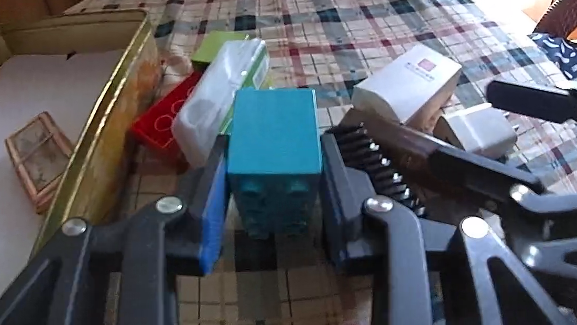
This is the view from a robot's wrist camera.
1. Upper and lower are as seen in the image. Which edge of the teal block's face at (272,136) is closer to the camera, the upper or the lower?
The lower edge
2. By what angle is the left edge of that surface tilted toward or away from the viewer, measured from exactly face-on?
2 degrees away from the viewer
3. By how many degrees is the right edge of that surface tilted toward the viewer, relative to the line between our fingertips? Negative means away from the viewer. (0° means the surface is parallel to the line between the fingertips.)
2
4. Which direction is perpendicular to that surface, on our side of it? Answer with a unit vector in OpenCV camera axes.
(0.01, -0.49, -0.87)
